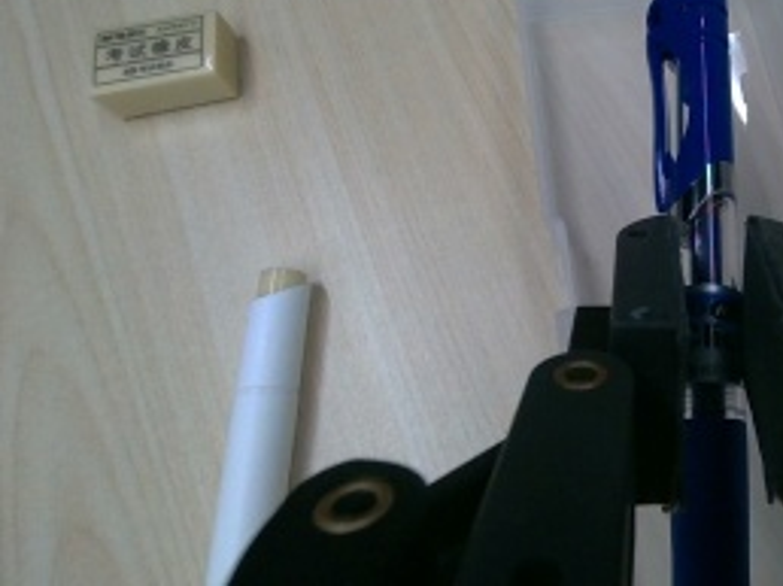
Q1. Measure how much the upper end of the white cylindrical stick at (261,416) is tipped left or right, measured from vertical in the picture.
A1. 10 degrees right.

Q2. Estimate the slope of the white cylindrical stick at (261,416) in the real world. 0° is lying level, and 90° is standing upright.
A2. 2 degrees.

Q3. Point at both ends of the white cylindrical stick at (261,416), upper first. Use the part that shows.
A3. (286,269) and (232,583)

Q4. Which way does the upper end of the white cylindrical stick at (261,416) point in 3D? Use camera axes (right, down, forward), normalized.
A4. x=0.09, y=-0.97, z=0.23

